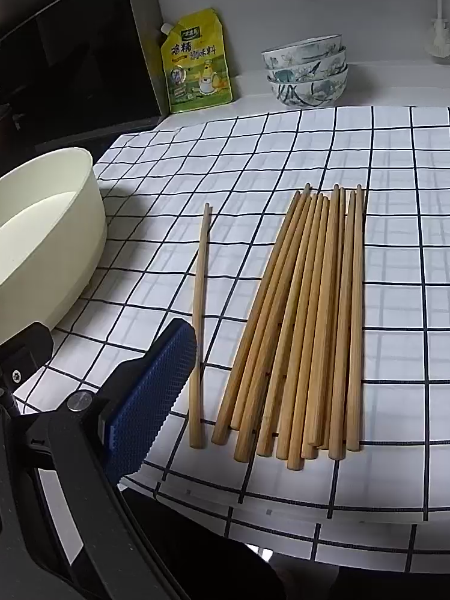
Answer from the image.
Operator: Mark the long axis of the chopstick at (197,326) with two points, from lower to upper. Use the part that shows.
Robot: (197,448) and (208,203)
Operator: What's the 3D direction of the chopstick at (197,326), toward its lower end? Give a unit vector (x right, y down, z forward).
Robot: (-0.01, 0.76, -0.64)
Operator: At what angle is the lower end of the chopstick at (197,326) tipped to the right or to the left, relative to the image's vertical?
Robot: 3° to the left.
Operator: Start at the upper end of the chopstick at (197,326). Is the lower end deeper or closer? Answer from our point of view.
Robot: Closer.
